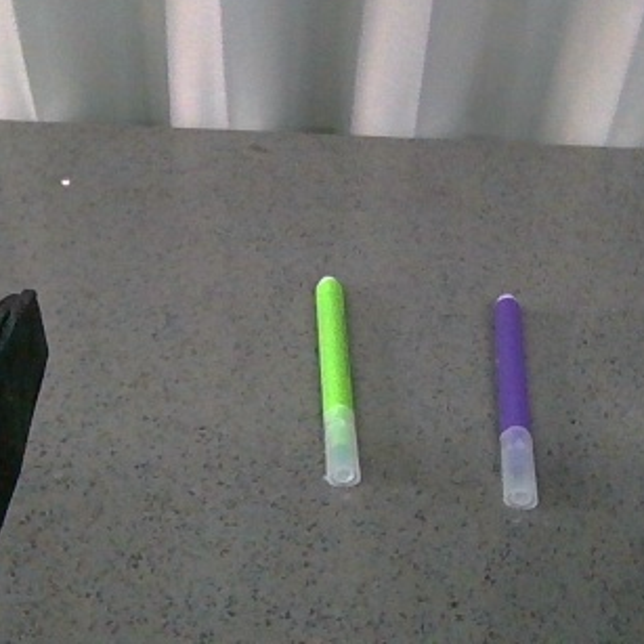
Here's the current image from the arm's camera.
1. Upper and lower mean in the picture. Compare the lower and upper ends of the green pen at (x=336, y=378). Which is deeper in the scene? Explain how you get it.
Ends: upper (x=328, y=277); lower (x=344, y=486)
Axis, lower to upper (right, down, forward): (-0.04, -0.71, 0.70)
Result: The upper end
